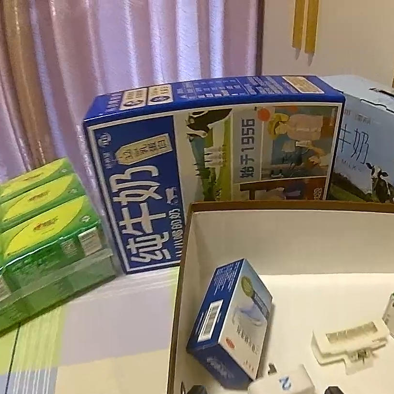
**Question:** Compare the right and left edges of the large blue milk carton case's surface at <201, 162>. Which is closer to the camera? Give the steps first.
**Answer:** Normal (right, down, forward): (0.12, 0.54, -0.83)
Result: left

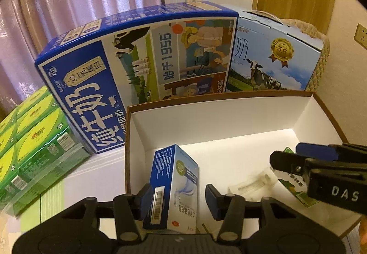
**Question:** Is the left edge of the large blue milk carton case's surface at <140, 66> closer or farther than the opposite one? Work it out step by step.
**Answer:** Normal (right, down, forward): (0.36, 0.73, -0.59)
Result: closer

